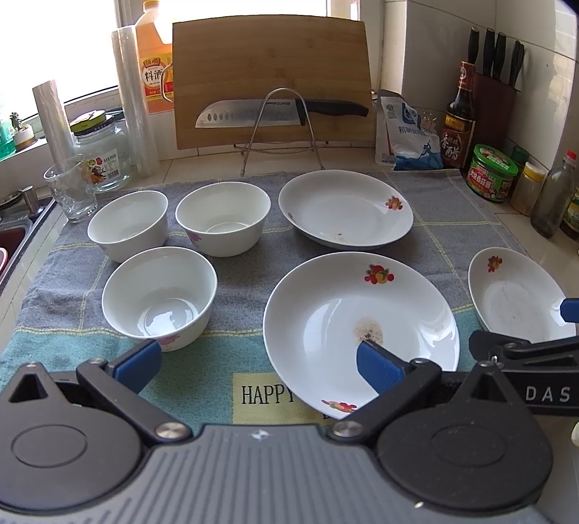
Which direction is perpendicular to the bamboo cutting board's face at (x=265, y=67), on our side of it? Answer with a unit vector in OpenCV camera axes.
[0.14, 0.34, -0.93]
